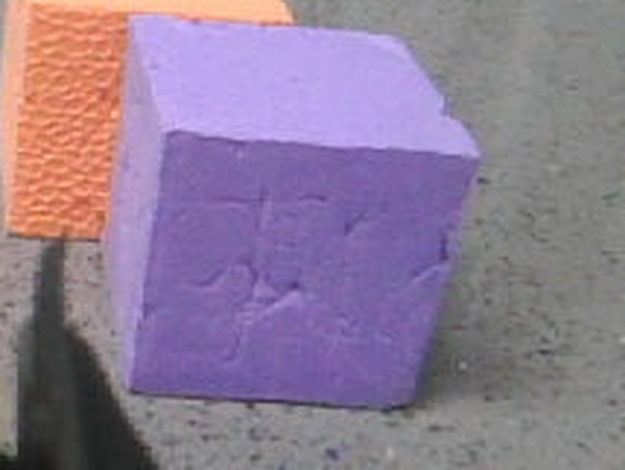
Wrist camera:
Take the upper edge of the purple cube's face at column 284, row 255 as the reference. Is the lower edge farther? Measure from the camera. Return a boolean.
true

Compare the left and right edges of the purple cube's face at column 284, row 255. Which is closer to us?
left

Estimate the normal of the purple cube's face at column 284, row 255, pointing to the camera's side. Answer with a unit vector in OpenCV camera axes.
(0.20, 0.49, -0.85)

